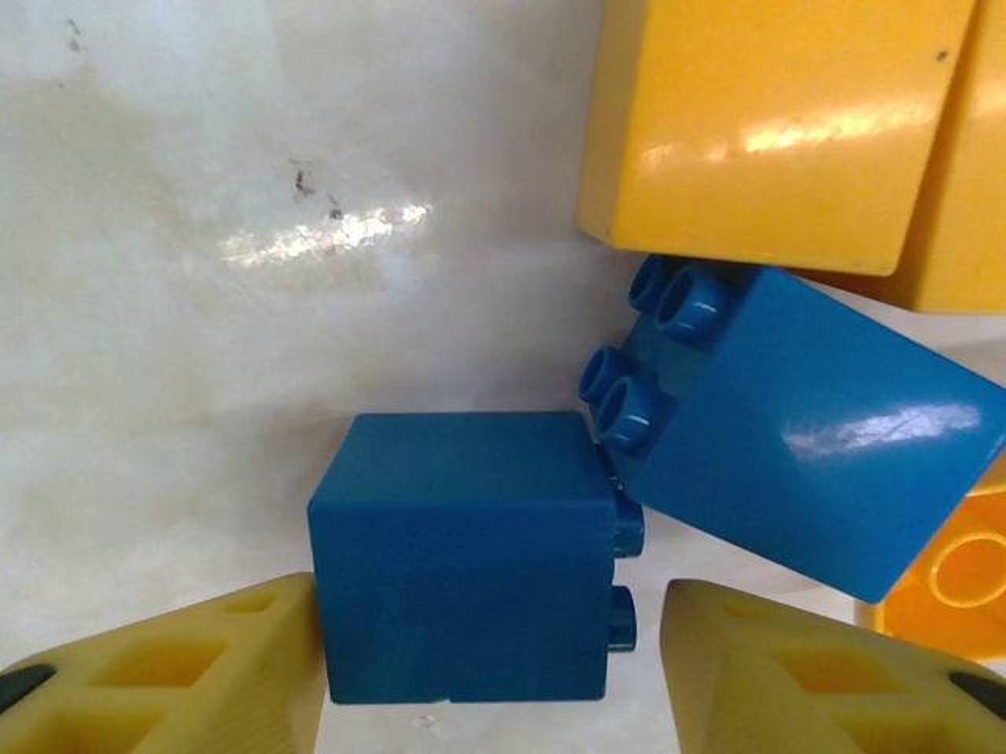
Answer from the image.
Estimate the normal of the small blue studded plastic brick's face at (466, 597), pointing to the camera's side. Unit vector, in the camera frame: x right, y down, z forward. [0.01, 0.26, -0.96]
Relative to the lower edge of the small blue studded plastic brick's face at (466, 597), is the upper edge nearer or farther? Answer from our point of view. nearer
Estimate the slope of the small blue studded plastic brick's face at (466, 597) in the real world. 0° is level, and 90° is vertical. 2 degrees
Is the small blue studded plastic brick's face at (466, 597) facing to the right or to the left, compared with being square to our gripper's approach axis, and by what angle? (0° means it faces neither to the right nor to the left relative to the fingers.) 0 degrees
